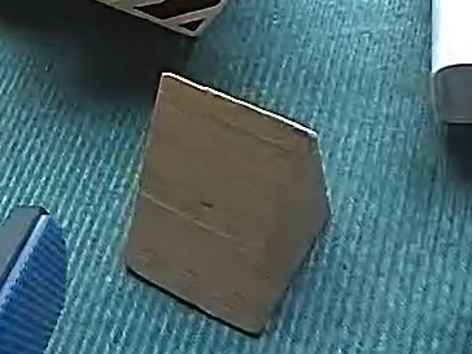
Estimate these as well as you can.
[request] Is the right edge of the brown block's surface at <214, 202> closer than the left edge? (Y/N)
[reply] Y
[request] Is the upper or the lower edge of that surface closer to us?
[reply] upper
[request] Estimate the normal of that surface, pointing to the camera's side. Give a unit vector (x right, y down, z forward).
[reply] (-0.38, 0.27, -0.89)
